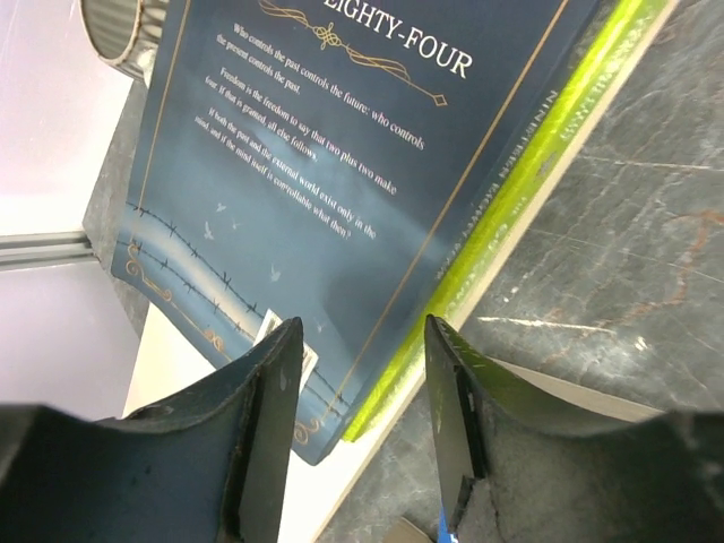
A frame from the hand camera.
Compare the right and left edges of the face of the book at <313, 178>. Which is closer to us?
The right edge.
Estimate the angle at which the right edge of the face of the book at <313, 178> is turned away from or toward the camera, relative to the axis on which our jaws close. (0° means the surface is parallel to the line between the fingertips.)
Toward the camera by 31°.
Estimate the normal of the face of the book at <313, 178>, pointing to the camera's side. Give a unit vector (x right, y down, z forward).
x=-0.53, y=0.20, z=-0.83
